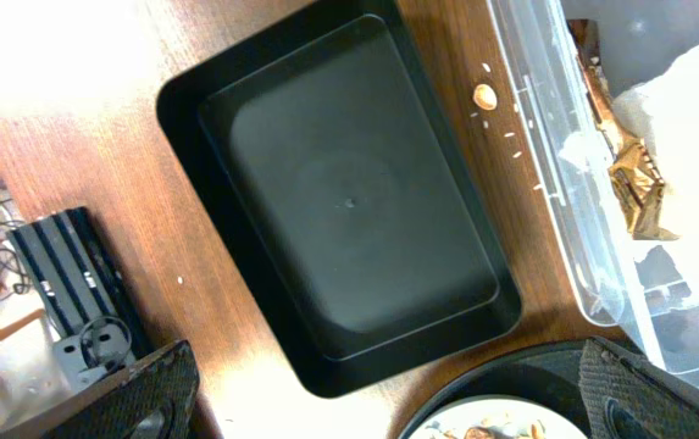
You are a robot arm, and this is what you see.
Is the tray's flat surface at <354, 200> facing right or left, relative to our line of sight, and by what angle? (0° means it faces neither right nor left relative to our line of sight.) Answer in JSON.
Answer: {"direction": "left", "degrees": 8}
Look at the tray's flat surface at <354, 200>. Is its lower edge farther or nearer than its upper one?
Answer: farther
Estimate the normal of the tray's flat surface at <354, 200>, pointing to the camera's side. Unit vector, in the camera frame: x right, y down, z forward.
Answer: [-0.15, 0.20, -0.97]
